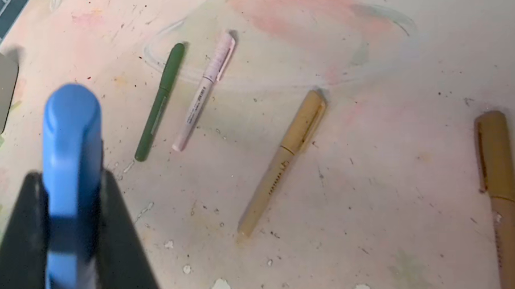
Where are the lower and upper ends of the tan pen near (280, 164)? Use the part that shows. (238, 236) and (321, 93)
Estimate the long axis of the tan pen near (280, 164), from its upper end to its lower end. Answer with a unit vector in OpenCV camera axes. [-0.55, 0.83, -0.10]
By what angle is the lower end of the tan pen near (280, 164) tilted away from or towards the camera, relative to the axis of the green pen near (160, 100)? Away from the camera by 9 degrees.
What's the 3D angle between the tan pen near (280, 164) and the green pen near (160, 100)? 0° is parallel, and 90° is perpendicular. 19 degrees.
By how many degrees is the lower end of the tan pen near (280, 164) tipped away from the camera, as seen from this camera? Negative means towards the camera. -6
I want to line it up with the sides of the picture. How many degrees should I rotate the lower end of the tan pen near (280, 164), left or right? Turn it right by 30 degrees.
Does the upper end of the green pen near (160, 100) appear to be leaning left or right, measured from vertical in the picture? Right.
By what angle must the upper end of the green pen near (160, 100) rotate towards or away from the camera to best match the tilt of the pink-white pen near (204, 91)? Turn it towards the camera by 6 degrees.
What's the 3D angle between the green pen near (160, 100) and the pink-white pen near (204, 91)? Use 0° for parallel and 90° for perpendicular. 10 degrees.
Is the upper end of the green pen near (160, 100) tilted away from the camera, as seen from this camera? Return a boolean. True
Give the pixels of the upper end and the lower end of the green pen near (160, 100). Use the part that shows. (180, 42) and (139, 161)
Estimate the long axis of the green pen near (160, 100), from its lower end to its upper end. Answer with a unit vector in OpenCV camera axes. [0.29, -0.92, 0.28]
